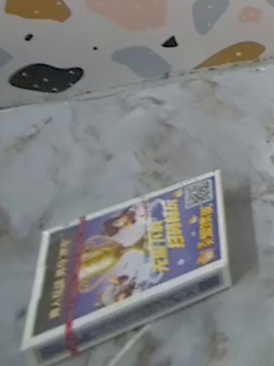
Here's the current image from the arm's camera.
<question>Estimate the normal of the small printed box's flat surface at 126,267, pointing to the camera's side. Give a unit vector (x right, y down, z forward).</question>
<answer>[-0.24, -0.65, -0.73]</answer>
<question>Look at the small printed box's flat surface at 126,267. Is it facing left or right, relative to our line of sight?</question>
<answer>left</answer>
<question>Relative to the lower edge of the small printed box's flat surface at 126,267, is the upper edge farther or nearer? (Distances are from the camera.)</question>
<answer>farther</answer>
